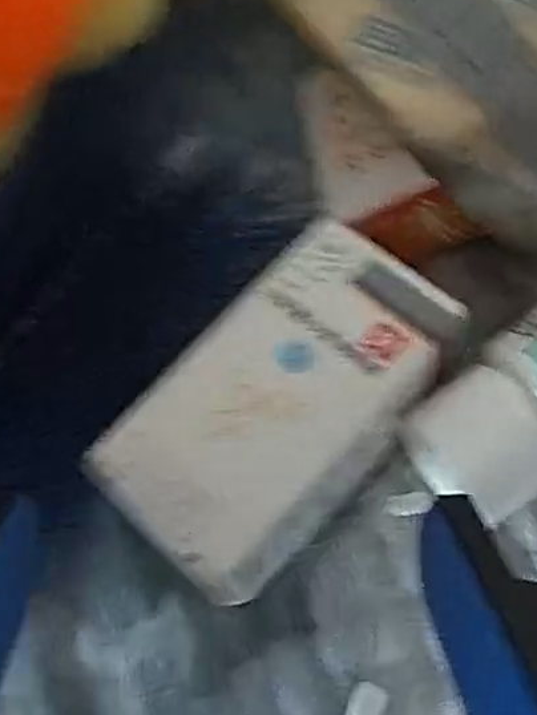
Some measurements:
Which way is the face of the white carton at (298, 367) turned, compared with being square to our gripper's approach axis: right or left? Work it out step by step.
Normal (right, down, forward): [-0.08, -0.41, -0.91]
Fingers: [-0.06, -0.32, 0.94]
Result: left

